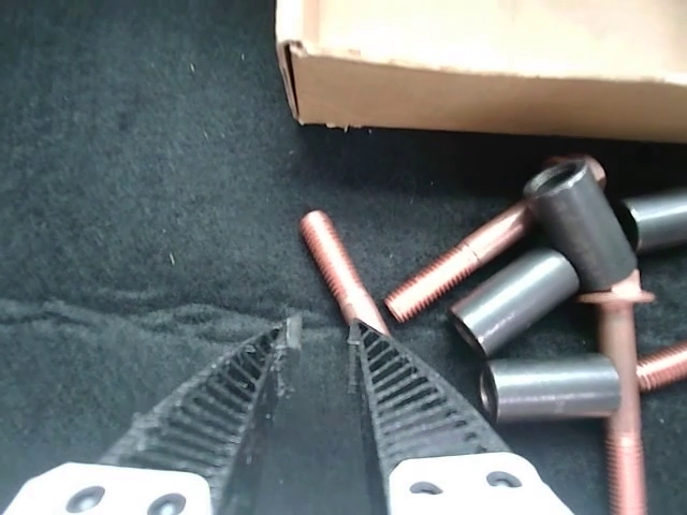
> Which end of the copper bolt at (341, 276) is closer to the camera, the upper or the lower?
lower
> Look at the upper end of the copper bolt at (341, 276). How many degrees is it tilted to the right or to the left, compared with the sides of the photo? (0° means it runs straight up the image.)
left by 30°
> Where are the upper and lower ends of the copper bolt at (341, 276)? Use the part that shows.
(305, 214) and (378, 339)
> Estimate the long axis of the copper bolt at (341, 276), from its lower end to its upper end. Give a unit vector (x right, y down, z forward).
(-0.49, -0.84, 0.25)
